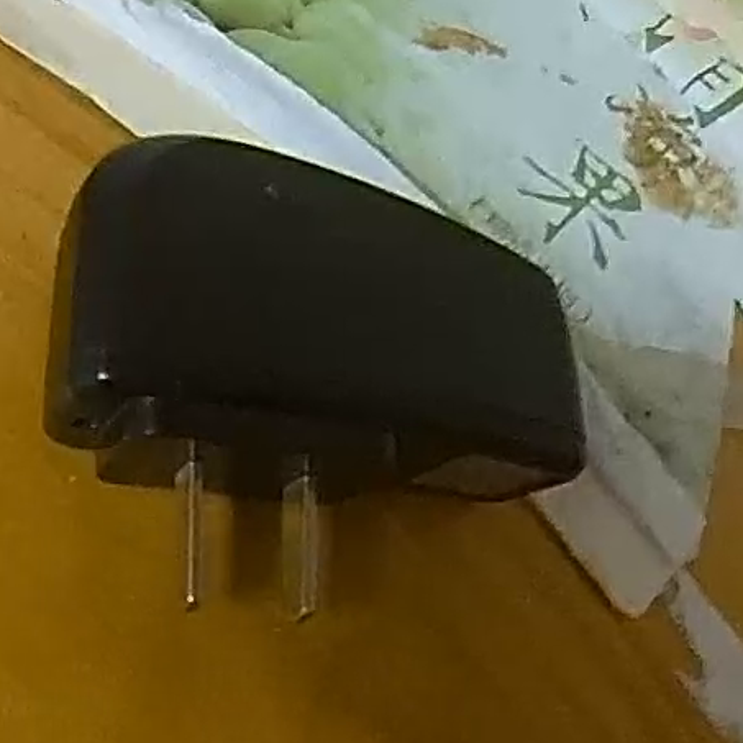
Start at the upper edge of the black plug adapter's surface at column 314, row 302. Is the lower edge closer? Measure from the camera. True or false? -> True.
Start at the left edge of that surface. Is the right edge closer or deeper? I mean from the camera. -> Deeper.
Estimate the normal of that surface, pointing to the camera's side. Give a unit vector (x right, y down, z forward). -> x=0.51, y=-0.35, z=-0.78
